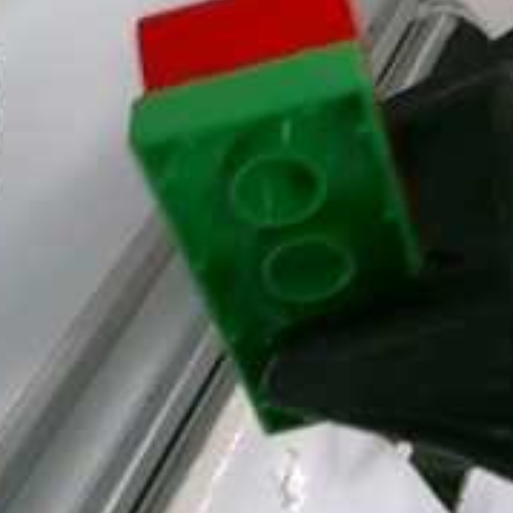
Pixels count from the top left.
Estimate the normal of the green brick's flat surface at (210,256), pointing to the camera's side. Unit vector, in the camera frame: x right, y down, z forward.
x=0.08, y=0.73, z=-0.68
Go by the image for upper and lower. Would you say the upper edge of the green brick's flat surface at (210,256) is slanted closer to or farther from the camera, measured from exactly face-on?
closer to the camera
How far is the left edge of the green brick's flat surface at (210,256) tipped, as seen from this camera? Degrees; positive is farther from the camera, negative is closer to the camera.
-4
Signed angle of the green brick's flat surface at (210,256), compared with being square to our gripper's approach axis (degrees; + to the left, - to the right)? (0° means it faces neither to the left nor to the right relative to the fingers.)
-6
